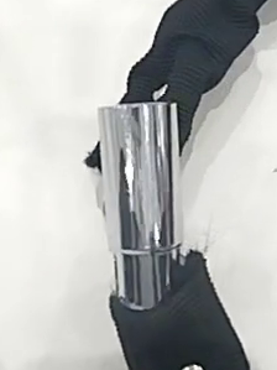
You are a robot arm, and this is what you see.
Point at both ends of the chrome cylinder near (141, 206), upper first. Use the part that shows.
(135, 101) and (148, 309)
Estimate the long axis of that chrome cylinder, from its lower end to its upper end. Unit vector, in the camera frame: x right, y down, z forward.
[-0.06, -0.99, 0.13]
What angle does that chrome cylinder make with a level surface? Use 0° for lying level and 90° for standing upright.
15°.
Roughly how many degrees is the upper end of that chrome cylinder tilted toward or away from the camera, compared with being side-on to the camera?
6° away.
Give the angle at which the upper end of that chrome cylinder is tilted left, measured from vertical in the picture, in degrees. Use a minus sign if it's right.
3
